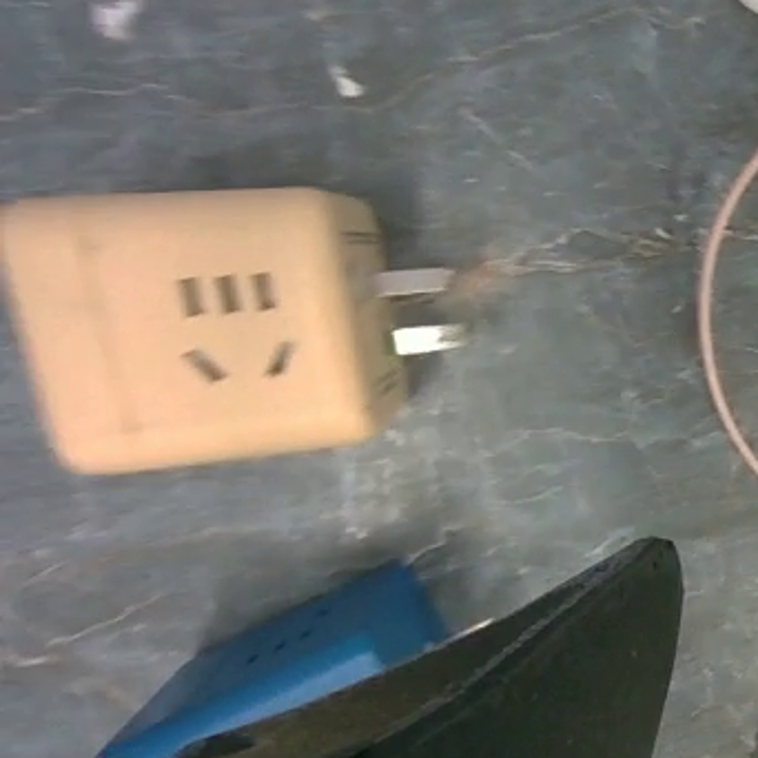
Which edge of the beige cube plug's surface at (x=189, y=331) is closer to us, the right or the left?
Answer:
The right edge
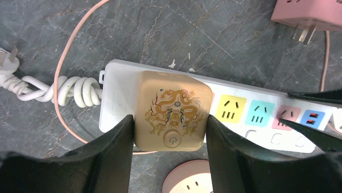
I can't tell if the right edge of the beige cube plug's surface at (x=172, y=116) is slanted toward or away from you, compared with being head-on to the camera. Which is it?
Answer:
Away from me
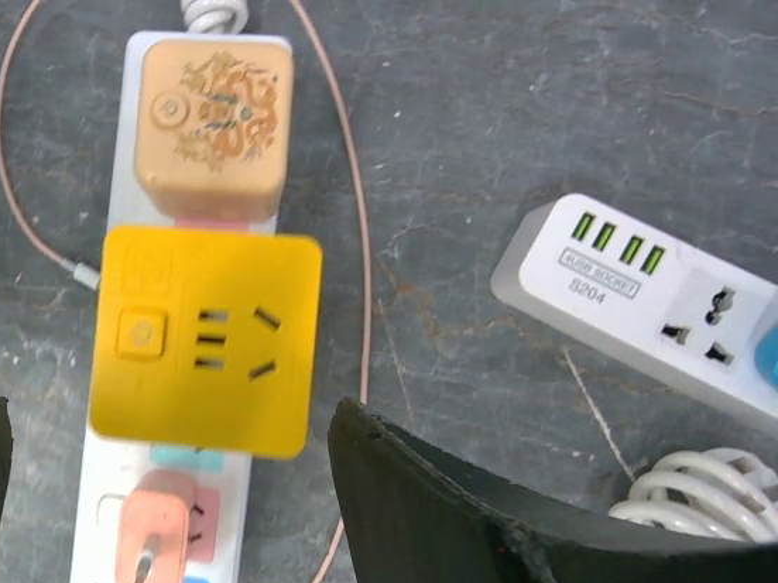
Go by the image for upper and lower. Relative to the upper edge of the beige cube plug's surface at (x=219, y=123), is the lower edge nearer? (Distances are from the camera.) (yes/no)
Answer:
Yes
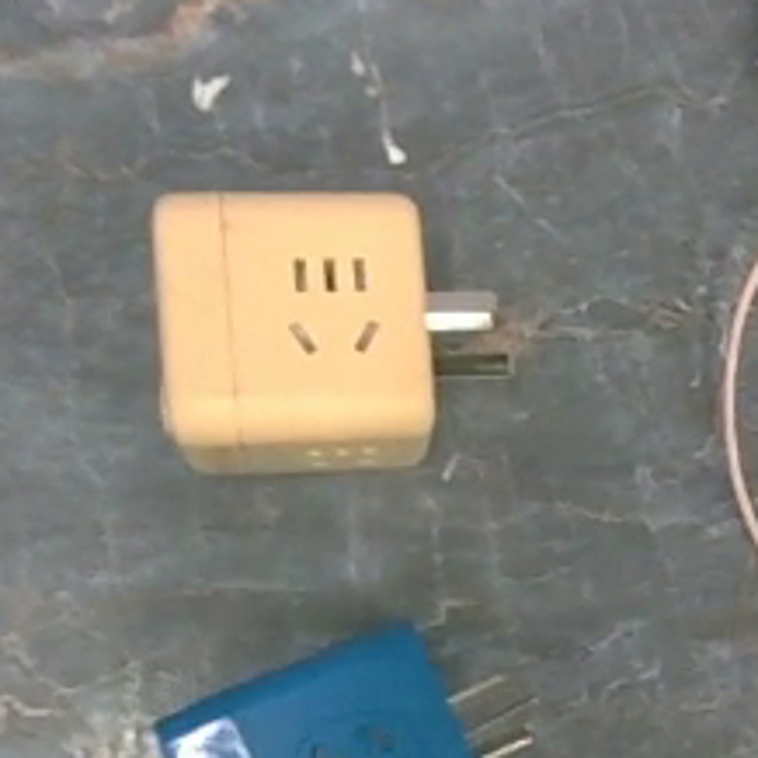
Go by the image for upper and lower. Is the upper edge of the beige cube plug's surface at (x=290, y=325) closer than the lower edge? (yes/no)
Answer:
No
